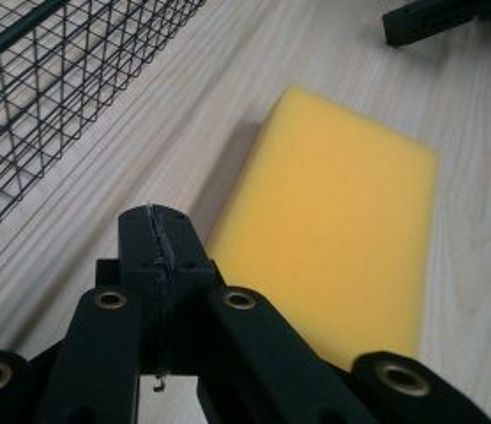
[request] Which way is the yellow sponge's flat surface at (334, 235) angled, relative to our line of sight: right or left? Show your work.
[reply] Normal (right, down, forward): x=0.39, y=-0.48, z=-0.79
Result: right
